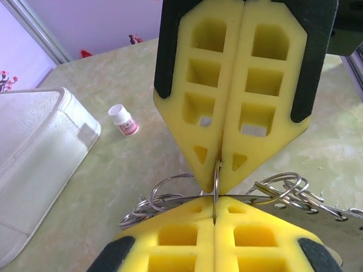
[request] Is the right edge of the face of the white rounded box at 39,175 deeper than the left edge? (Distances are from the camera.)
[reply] Yes.
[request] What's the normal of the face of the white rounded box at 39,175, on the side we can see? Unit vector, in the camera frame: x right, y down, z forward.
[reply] (0.87, 0.03, -0.49)
